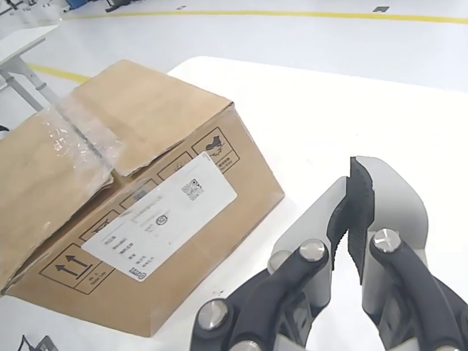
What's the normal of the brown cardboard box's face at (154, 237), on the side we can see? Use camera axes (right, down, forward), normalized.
(0.52, 0.38, -0.77)

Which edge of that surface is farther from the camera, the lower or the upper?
Lower.

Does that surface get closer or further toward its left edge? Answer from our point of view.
Closer.

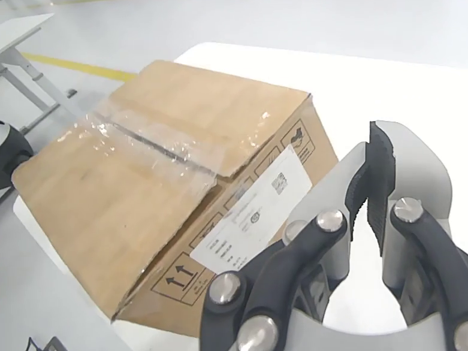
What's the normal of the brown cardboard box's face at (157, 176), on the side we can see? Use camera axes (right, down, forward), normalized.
(-0.48, -0.57, -0.67)

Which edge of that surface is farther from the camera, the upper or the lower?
Upper.

